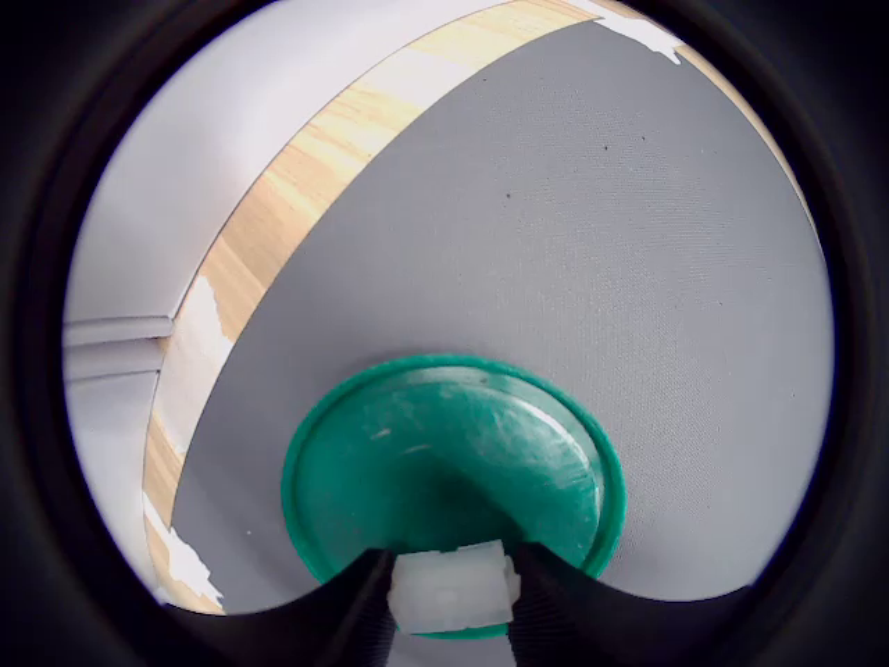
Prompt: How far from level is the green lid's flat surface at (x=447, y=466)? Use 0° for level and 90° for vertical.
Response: 1 degree

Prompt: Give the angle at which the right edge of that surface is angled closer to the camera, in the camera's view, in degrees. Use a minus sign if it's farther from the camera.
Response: 7

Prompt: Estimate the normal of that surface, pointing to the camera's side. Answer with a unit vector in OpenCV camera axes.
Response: x=-0.12, y=-0.02, z=-0.99

